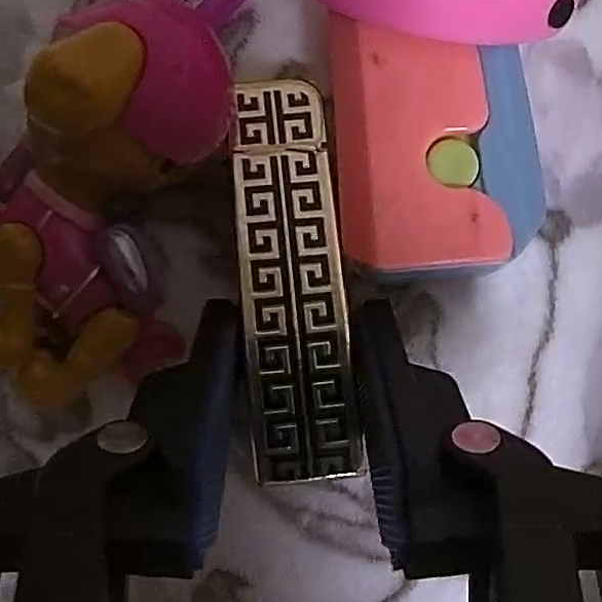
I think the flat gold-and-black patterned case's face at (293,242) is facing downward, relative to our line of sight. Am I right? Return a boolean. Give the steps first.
Normal (right, down, forward): x=0.05, y=-0.14, z=-0.99
Result: False
